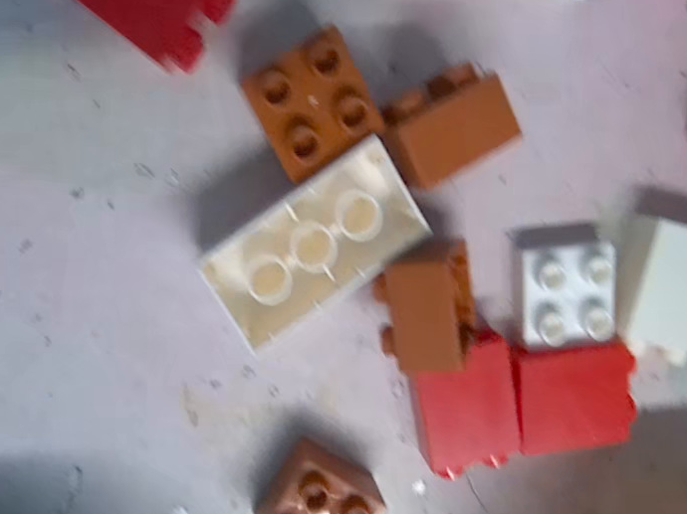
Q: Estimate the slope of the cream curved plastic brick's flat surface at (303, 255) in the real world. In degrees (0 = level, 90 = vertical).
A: 3 degrees
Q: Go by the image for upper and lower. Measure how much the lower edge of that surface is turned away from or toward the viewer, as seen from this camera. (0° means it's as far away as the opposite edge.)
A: 7 degrees away from the viewer
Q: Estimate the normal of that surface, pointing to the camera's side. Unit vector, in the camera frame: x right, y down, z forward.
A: x=0.14, y=0.12, z=-0.98
